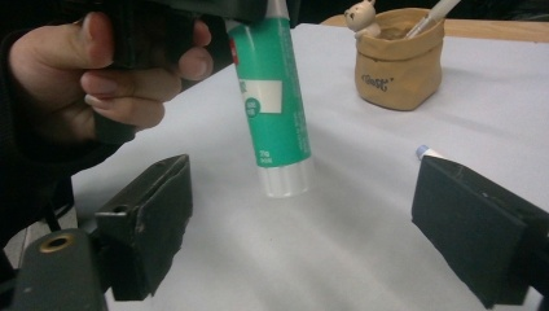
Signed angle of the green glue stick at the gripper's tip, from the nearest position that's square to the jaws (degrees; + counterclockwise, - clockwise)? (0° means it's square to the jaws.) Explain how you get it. Ends: upper (252, 4); lower (293, 195)
Axis, lower to upper (right, down, forward): x=-0.21, y=-0.97, z=-0.12
Fingers: x=-0.01, y=-0.31, z=0.95
Result: 13
